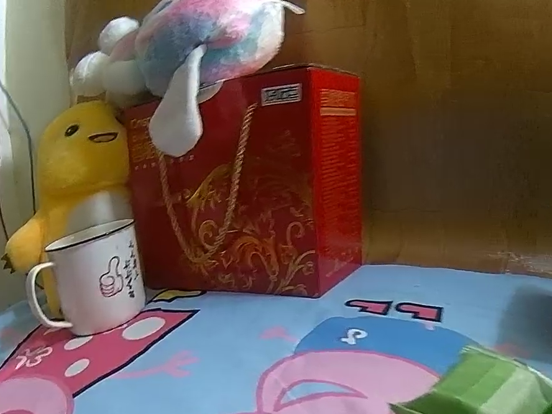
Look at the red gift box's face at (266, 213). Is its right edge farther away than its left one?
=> no
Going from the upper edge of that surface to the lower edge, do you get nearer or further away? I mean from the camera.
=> further away
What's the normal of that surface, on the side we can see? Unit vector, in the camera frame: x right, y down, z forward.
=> [-0.49, 0.19, -0.85]
